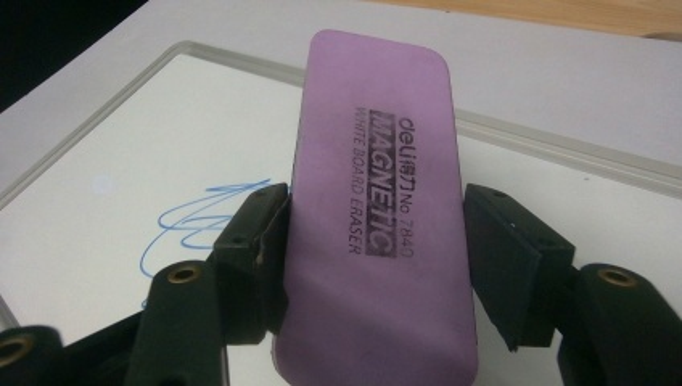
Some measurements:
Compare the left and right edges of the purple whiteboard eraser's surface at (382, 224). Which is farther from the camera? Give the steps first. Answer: Normal (right, down, forward): x=0.11, y=-0.38, z=-0.92
Result: right
